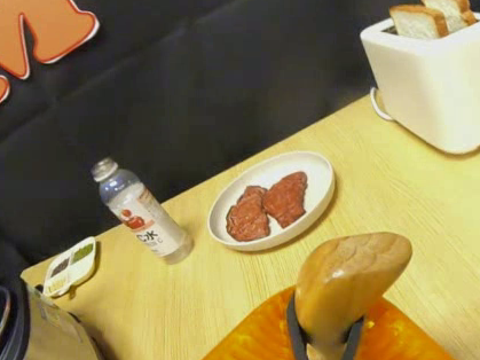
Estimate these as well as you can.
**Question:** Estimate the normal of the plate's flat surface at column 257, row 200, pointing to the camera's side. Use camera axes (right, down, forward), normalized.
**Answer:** [-0.54, -0.71, -0.45]

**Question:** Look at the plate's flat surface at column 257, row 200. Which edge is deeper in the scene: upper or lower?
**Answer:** The upper edge.

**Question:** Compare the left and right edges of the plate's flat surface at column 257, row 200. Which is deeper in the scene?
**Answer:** The left edge.

